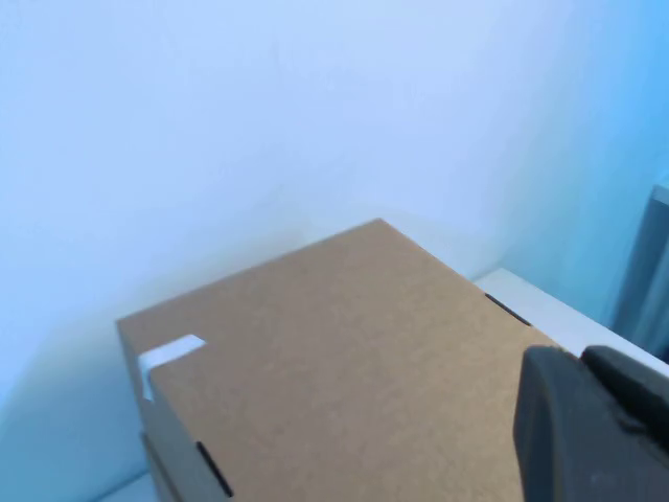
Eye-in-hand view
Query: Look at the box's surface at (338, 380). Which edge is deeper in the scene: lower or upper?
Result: The upper edge
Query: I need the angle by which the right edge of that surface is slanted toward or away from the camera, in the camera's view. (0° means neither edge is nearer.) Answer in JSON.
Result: {"direction": "toward", "degrees": 1}
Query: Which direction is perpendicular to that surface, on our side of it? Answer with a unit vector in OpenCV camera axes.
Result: (-0.01, -0.81, -0.59)
